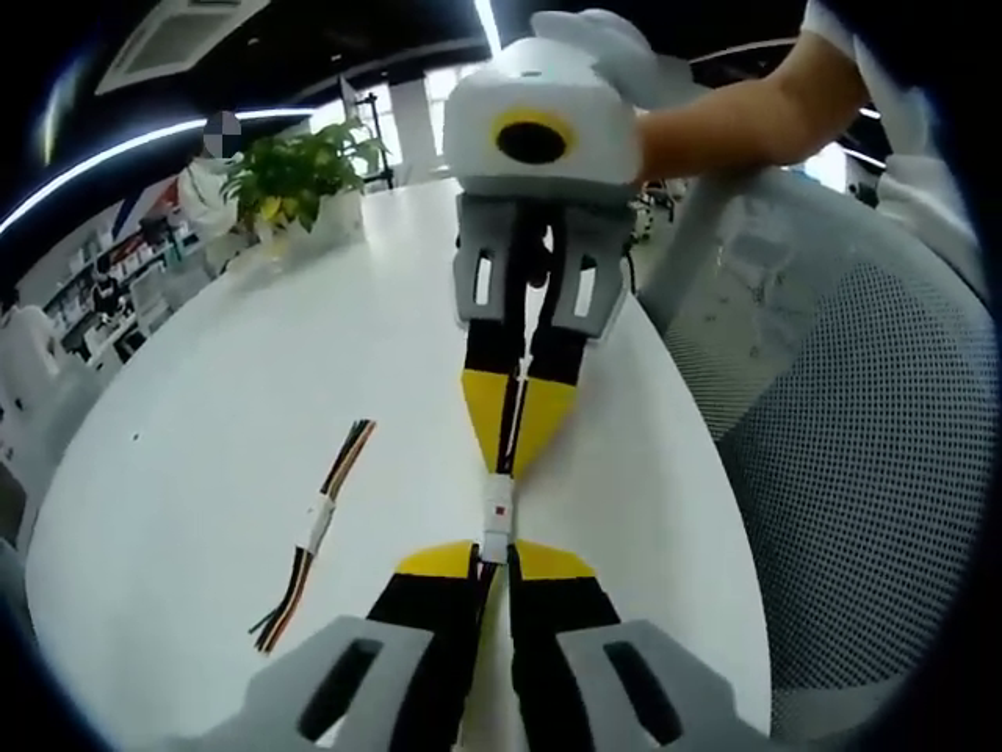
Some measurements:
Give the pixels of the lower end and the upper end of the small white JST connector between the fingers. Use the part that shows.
(494, 564) and (501, 475)
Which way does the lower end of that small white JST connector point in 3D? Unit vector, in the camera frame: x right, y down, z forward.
x=-0.06, y=0.57, z=-0.82
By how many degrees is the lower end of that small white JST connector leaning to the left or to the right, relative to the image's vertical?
5 degrees left
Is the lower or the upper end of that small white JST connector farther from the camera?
upper
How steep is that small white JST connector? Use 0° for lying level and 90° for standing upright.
6 degrees
